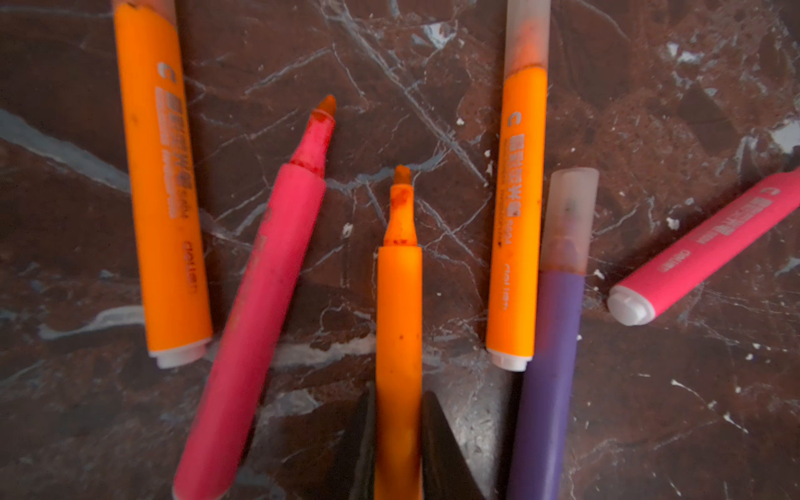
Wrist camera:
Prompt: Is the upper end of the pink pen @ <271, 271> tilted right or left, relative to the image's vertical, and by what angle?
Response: 18° right

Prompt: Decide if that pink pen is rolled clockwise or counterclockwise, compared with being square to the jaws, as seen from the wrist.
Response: clockwise

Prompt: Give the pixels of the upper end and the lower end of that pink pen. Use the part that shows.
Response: <330, 94> and <196, 499>

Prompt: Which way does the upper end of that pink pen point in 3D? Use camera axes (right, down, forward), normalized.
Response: x=0.30, y=-0.95, z=0.09

